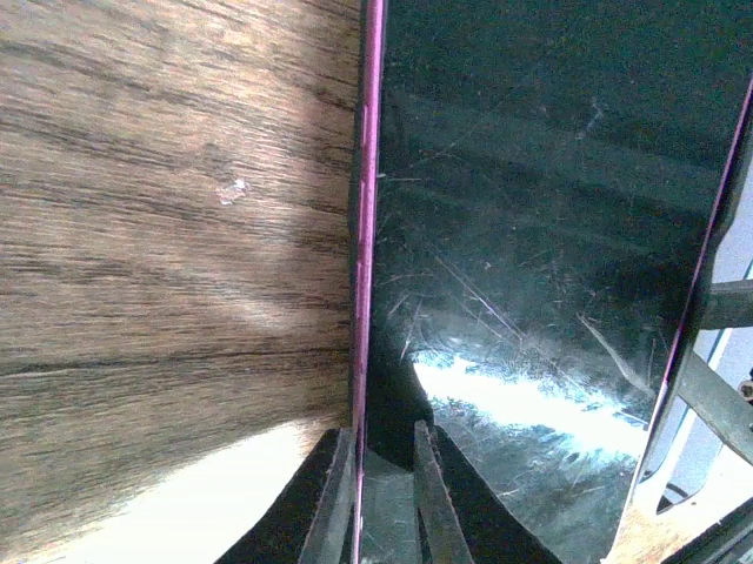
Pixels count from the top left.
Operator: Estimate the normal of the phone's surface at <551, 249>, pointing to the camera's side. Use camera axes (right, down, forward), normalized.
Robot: (0.22, 0.26, -0.94)
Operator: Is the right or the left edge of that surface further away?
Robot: right
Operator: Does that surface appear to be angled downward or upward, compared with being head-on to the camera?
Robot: down
